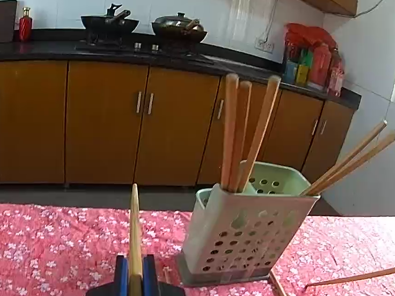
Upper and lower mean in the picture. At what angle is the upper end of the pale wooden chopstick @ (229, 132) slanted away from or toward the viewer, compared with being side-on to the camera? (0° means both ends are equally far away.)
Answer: toward by 47 deg
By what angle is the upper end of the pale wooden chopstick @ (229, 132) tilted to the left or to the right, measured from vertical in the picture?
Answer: right by 4 deg
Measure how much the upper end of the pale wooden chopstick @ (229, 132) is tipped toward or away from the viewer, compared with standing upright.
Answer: toward by 28 deg
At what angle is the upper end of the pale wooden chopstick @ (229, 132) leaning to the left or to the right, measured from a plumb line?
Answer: left by 9 deg
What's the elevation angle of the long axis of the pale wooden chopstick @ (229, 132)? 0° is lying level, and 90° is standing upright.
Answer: 61 deg
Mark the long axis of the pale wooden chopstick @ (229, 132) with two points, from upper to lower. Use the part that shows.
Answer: (232, 73) and (223, 191)
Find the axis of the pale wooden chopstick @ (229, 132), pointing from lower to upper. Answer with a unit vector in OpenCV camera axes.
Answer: [-0.02, -0.67, -0.74]
